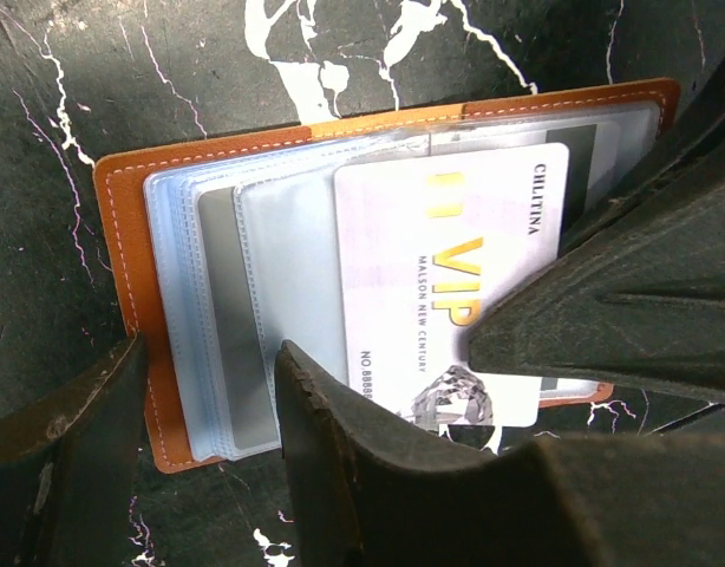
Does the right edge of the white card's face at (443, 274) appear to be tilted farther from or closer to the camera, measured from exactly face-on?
farther from the camera
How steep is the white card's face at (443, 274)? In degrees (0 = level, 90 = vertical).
17 degrees
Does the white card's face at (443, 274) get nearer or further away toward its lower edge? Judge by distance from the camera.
further away
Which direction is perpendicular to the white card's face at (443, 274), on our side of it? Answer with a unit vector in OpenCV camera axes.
x=0.14, y=0.40, z=-0.91
